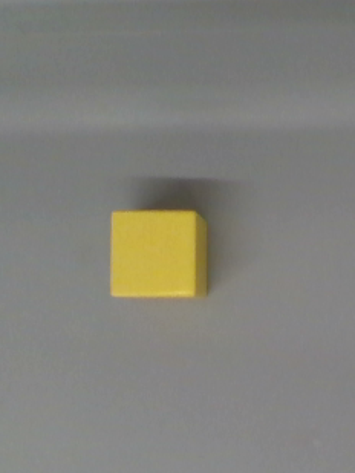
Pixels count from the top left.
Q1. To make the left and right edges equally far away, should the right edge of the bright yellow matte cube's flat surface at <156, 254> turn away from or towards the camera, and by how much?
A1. turn it 11° away from the camera

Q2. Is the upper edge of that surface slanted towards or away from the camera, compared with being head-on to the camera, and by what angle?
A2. 8° away

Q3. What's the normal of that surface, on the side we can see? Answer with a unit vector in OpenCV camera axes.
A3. x=-0.16, y=-0.15, z=-0.98

